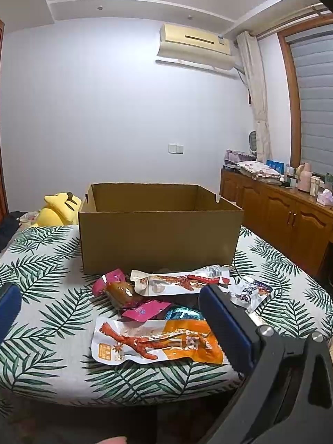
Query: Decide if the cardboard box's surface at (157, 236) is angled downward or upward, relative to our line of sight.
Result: Down.
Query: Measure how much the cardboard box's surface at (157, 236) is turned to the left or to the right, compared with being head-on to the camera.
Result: 14 degrees right.
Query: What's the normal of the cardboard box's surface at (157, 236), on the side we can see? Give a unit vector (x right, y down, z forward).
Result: x=0.26, y=0.41, z=-0.88
